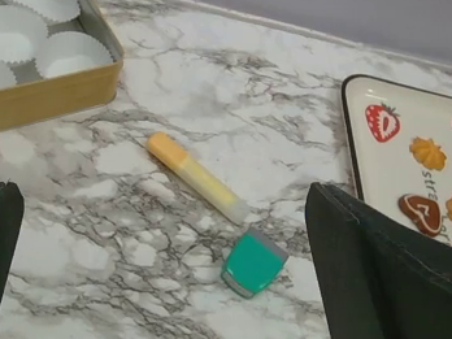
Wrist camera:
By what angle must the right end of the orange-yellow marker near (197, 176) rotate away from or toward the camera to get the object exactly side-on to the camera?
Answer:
Turn it 7° away from the camera.
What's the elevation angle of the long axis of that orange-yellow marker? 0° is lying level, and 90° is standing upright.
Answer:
3°.
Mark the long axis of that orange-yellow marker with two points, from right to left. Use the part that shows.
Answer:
(244, 218) and (151, 135)
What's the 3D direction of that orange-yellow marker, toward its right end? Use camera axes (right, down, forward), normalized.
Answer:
(0.75, 0.65, -0.09)
